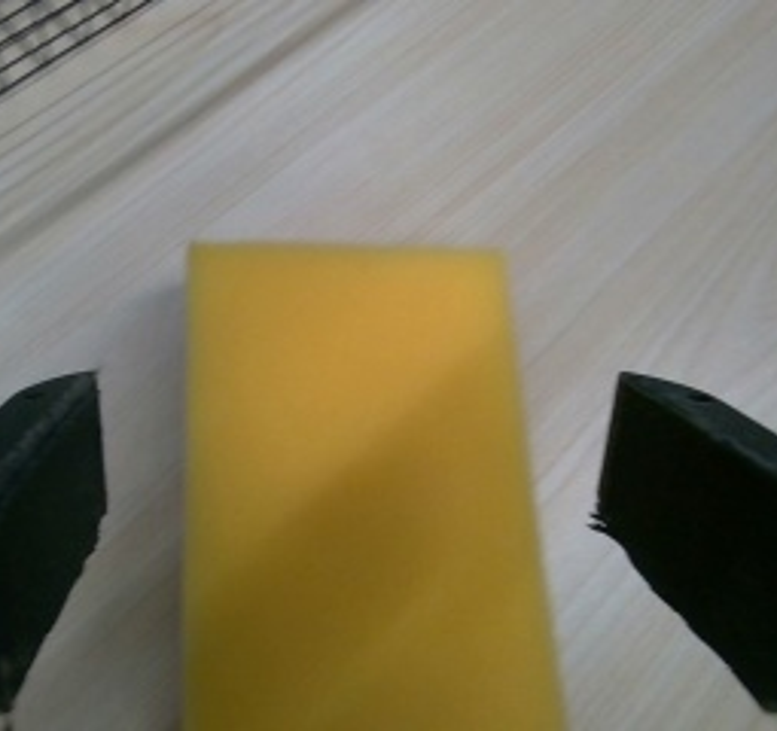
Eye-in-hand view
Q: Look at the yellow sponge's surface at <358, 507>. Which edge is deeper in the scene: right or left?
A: right
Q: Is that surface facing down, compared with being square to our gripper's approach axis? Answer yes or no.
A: no
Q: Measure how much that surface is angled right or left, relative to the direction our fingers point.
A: 7 degrees right
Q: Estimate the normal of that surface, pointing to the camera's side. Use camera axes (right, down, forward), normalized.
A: (0.24, -0.29, -0.93)
